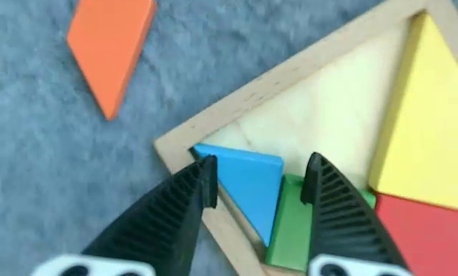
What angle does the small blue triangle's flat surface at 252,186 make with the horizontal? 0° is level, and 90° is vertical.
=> 5 deg.
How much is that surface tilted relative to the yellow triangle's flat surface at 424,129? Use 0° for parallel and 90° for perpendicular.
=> 5 deg.
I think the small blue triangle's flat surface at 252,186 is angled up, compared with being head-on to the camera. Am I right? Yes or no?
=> No.
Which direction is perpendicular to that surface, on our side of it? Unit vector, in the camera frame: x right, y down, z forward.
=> x=-0.08, y=0.22, z=-0.97
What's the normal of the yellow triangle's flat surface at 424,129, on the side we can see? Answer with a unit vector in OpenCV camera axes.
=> x=-0.01, y=0.16, z=-0.99
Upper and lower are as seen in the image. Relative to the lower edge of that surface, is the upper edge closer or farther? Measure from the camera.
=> Closer.
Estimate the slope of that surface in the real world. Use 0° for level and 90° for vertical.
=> 0 deg.
